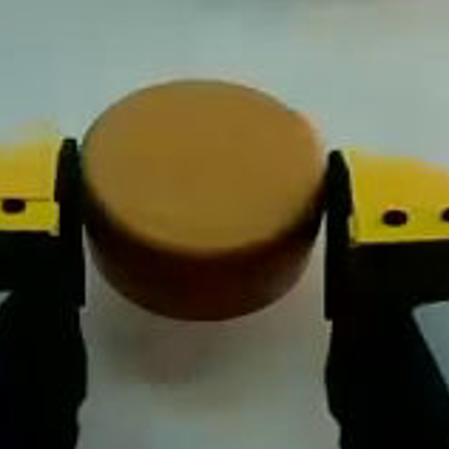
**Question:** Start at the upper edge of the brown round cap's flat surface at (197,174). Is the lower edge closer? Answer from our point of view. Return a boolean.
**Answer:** True

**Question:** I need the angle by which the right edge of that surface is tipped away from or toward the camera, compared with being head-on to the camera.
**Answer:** Away from the camera by 2 degrees.

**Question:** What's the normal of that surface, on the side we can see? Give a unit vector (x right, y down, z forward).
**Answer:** x=0.05, y=-0.51, z=-0.86

